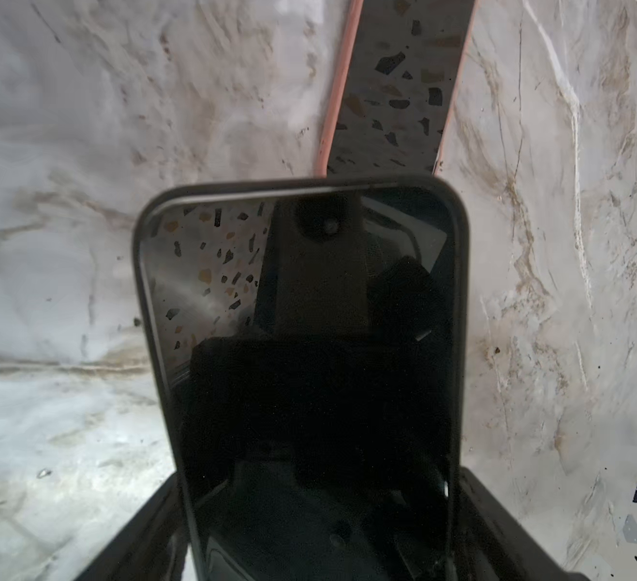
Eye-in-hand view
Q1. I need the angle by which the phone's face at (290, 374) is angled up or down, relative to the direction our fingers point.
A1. 13° up

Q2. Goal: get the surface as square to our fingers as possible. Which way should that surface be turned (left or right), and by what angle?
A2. turn it 3° right

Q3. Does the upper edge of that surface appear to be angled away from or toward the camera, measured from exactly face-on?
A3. toward

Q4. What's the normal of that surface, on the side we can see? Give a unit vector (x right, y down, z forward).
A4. x=-0.02, y=0.20, z=-0.98

